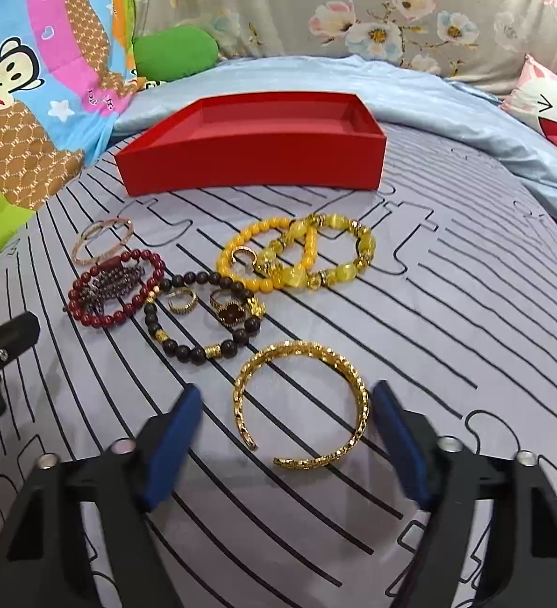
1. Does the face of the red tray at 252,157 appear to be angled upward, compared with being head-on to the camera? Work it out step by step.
Normal (right, down, forward): x=-0.11, y=0.80, z=-0.59
Result: No
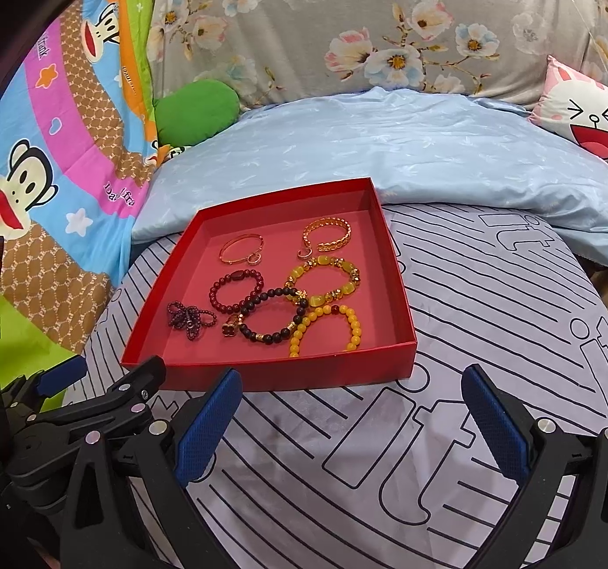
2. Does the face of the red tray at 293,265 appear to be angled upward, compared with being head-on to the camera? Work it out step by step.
Normal (right, down, forward): x=-0.23, y=-0.68, z=-0.69
Result: Yes
